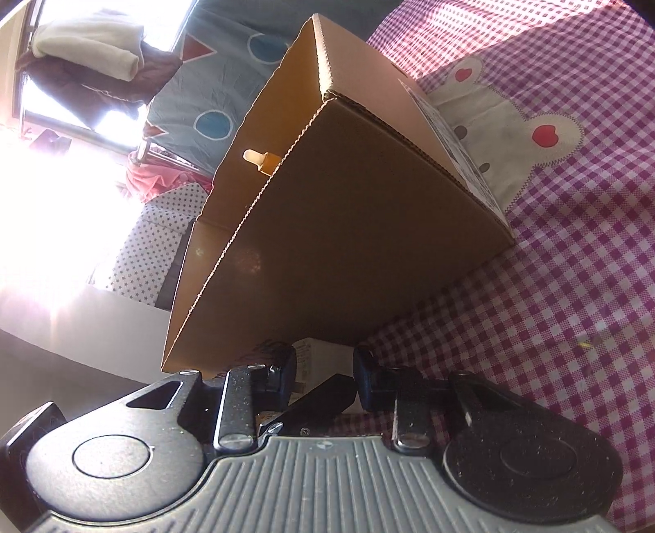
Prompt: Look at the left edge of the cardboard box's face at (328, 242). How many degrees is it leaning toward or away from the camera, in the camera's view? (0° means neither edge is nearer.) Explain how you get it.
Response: Normal (right, down, forward): x=0.07, y=0.81, z=-0.58
Result: Toward by 6 degrees.

